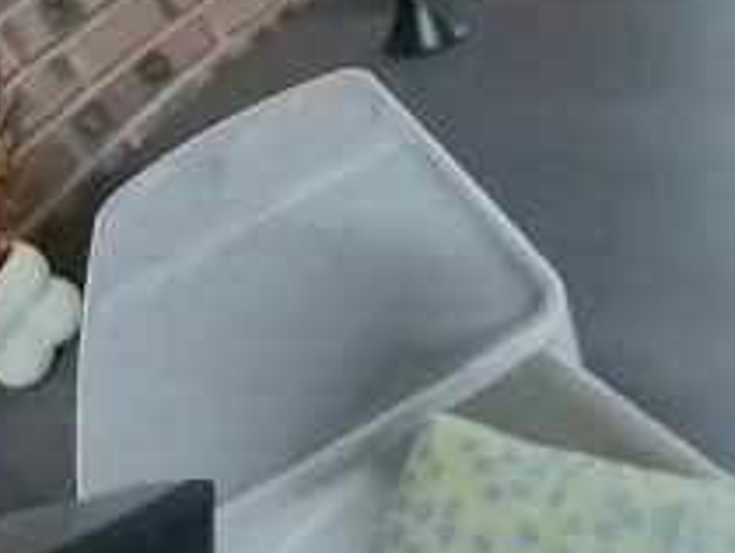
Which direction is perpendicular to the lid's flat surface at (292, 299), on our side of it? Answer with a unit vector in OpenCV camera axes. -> (-0.37, -0.61, -0.70)
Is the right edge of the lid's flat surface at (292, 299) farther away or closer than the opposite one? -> Closer
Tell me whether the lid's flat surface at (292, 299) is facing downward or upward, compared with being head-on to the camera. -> Up
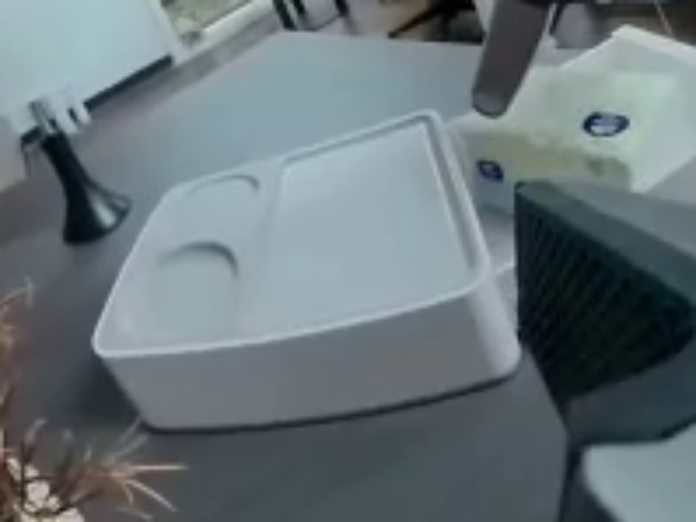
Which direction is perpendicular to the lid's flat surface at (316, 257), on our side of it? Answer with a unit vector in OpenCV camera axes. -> (-0.30, -0.70, -0.65)
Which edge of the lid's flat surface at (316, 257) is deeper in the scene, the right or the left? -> Left
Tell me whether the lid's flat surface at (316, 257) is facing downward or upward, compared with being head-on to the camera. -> Up
